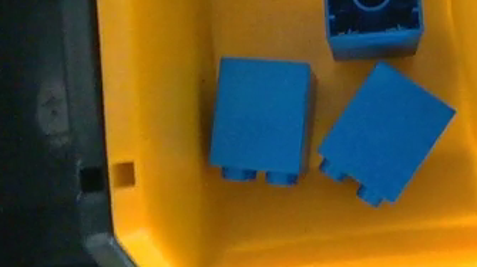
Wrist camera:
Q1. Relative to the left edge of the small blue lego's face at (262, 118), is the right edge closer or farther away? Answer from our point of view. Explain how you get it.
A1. Normal (right, down, forward): [-0.24, -0.07, -0.97]
Result: Closer

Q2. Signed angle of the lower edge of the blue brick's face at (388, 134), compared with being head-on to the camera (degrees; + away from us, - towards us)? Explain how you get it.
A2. Normal (right, down, forward): [-0.20, -0.07, -0.98]
Result: -4

